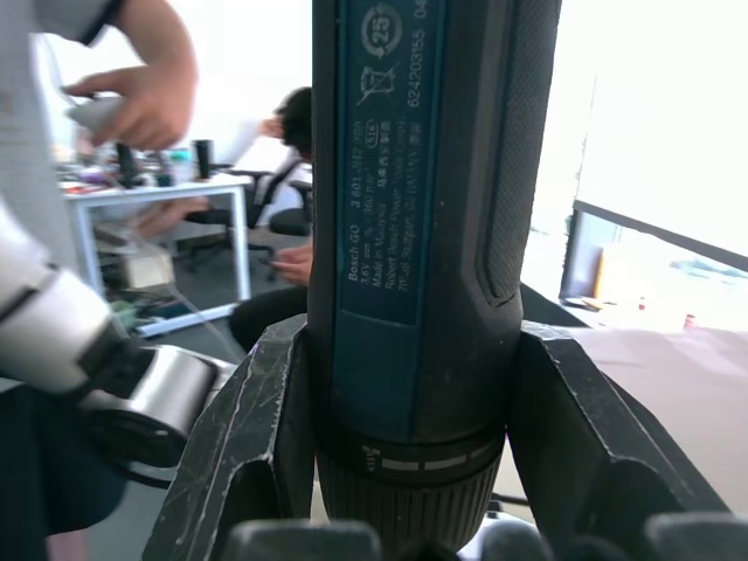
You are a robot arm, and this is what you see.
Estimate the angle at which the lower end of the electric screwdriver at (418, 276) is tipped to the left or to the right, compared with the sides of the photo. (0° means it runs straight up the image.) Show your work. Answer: Ends: lower (400, 549); upper (437, 0)
Result: left by 4 degrees
